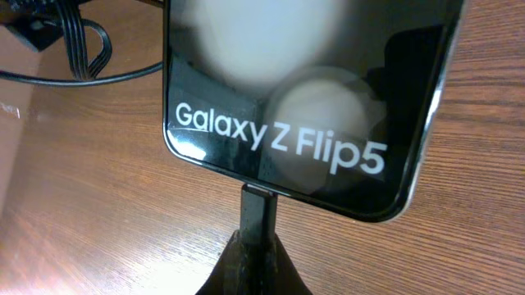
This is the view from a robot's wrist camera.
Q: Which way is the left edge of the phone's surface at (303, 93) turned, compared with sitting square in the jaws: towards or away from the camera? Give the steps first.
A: Normal (right, down, forward): (-0.47, 0.17, -0.87)
Line between the fingertips: (1.00, 0.01, 0.00)
Result: away
